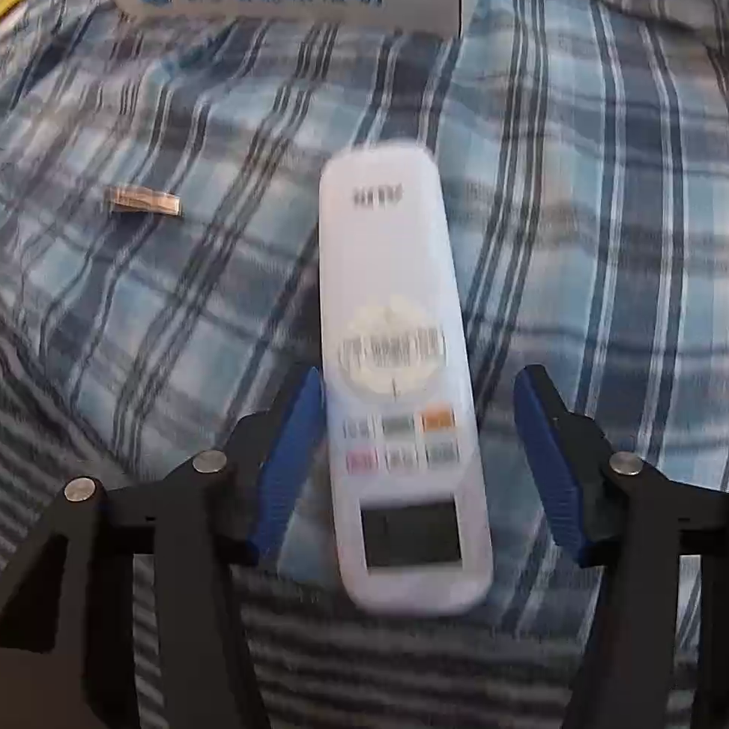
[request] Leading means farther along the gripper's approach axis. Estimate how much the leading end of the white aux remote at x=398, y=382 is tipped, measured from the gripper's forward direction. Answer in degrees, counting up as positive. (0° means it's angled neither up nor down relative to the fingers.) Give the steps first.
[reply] Ends: upper x=375, y=143; lower x=426, y=616
Axis, lower to upper (right, down, forward): (-0.07, -0.94, 0.32)
Fingers: (0.09, -0.47, 0.88)
Result: 43
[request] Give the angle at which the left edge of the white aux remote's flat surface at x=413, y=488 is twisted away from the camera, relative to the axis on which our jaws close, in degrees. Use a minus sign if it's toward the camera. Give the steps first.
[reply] Normal (right, down, forward): (-0.21, -0.26, -0.94)
Line between the fingertips: (0.99, 0.01, -0.10)
Result: 7
